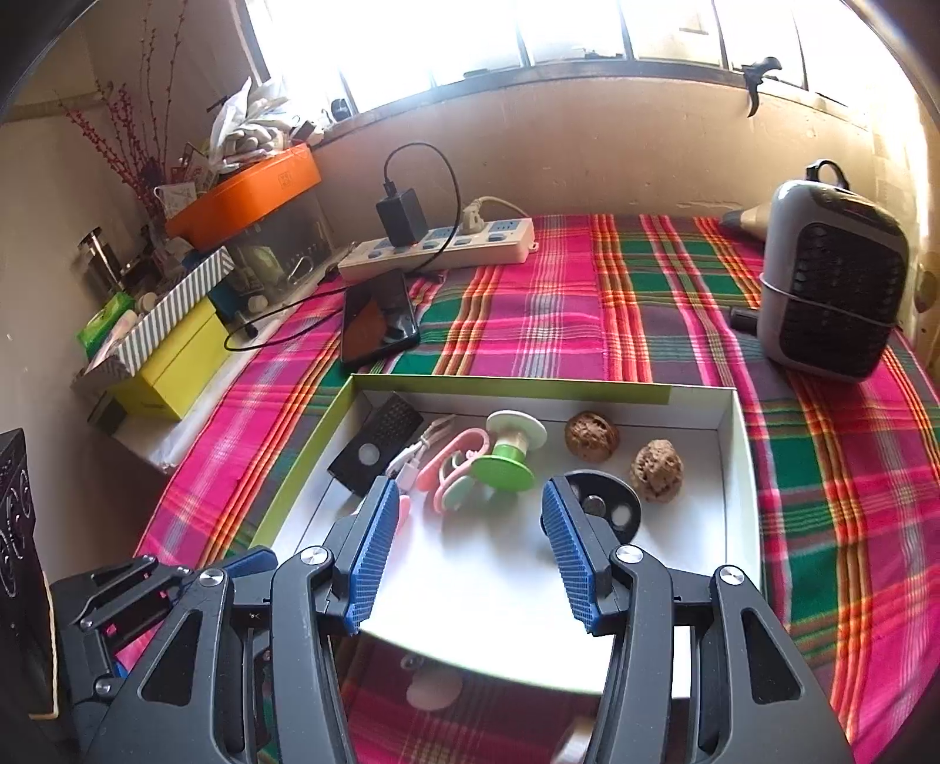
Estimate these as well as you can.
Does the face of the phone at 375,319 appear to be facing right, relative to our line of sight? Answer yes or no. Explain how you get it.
Normal (right, down, forward): (-0.25, -0.68, -0.69)
Result: no
